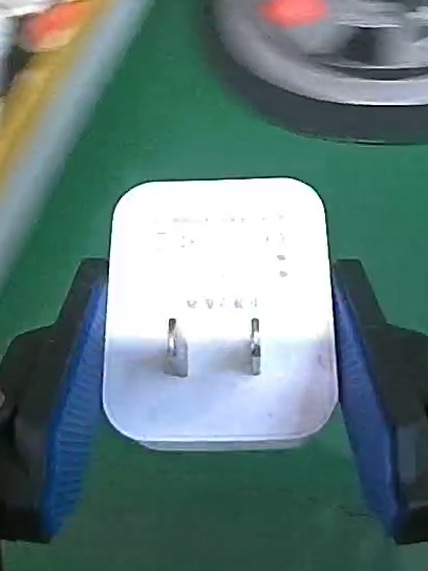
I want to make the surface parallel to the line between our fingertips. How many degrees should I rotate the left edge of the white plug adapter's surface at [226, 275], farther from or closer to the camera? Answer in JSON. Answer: {"turn": "closer", "degrees": 6}
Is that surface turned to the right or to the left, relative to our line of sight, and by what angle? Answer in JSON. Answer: {"direction": "left", "degrees": 6}
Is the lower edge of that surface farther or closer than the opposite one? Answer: Closer
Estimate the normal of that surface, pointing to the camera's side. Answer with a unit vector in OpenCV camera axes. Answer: (-0.12, -0.32, -0.94)
